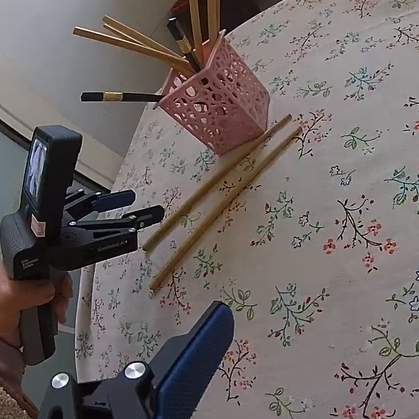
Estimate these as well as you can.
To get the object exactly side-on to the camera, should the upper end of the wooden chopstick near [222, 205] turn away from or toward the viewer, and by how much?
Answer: Turn it away from the viewer by 16°
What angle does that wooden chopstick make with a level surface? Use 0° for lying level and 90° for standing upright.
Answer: 1°
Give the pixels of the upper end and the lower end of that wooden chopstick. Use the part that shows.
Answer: [301, 127] and [150, 289]
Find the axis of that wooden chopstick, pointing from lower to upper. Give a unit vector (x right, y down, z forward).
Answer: (0.66, -0.69, -0.29)
